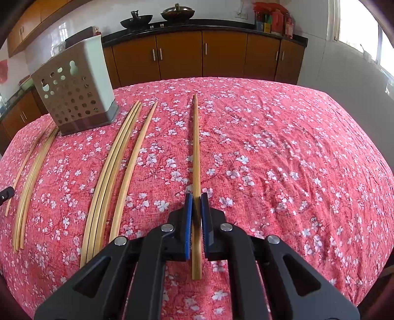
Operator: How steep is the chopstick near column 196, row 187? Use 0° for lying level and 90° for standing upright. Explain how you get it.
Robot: Ends: upper column 195, row 93; lower column 197, row 279
Axis, lower to upper (right, down, forward): [-0.01, -0.77, 0.64]
Up: [-0.01, -0.64, -0.77]
Result: 0 deg
